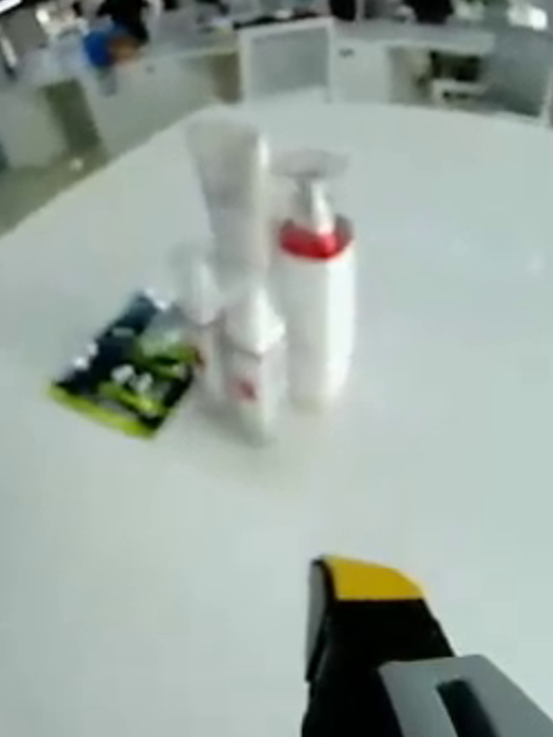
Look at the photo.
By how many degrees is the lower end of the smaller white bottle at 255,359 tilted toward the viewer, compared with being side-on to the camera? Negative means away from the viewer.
-36
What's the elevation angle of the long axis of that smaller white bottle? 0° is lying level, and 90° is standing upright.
82°.
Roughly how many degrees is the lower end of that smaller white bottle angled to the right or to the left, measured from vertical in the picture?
Right by 3°.
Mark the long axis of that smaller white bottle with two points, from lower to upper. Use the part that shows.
257,443 and 249,276
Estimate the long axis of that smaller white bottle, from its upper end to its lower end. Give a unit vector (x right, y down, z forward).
x=0.02, y=0.81, z=0.59
